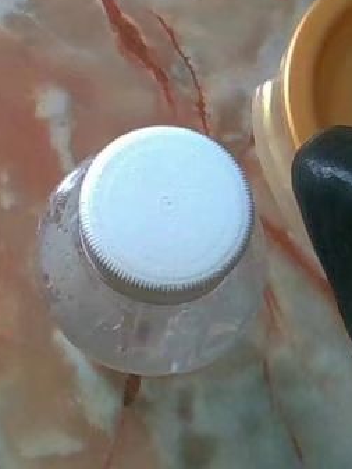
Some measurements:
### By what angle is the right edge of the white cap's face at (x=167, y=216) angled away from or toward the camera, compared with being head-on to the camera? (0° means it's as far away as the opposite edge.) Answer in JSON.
{"direction": "away", "degrees": 8}

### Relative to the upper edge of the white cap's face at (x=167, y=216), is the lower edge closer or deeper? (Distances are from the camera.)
Closer

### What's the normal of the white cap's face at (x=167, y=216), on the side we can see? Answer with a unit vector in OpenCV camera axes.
(0.14, -0.30, -0.94)

